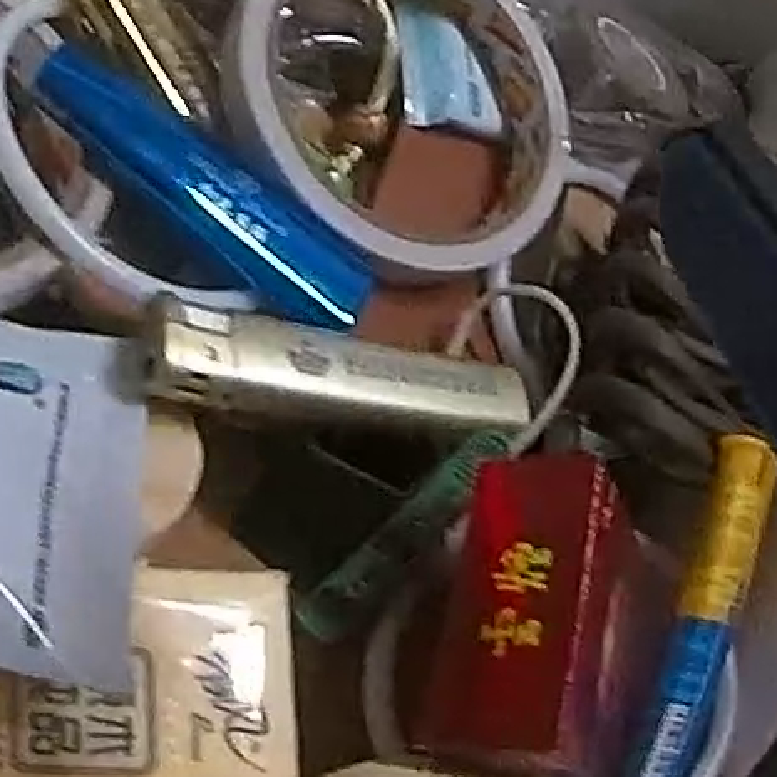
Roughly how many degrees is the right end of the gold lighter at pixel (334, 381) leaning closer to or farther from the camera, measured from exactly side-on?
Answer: farther from the camera by 32°
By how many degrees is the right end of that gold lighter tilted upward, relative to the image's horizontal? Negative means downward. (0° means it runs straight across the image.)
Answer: -9
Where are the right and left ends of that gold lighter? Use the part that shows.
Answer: (532, 407) and (138, 343)
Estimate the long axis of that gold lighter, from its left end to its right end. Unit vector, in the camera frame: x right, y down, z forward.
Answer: x=0.82, y=0.14, z=0.56
